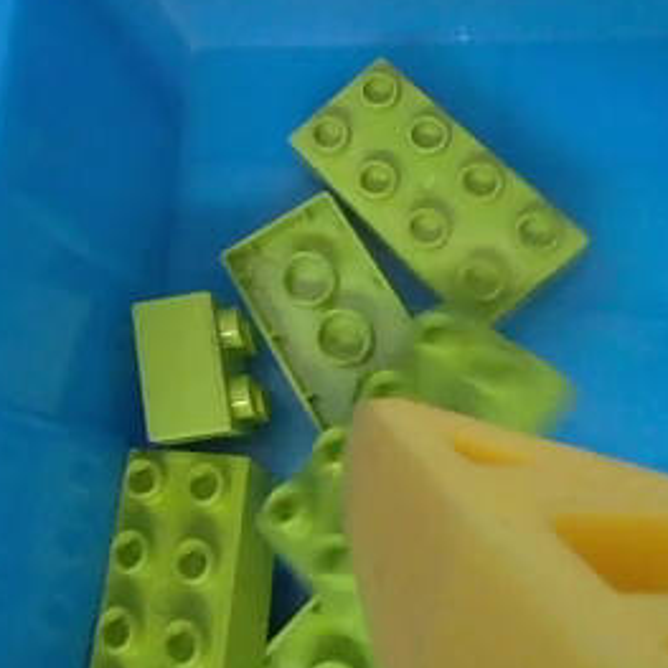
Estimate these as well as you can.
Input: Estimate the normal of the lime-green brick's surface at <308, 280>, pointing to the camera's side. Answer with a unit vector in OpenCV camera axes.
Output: x=-0.29, y=-0.03, z=-0.96
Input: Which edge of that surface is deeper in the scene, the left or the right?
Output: left
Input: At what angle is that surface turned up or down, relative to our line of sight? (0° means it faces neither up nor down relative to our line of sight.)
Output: 4 deg up
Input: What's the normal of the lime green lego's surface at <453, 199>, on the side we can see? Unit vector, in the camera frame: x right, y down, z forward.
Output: x=-0.09, y=-0.16, z=-0.98
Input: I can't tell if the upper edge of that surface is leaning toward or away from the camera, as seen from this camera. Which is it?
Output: away
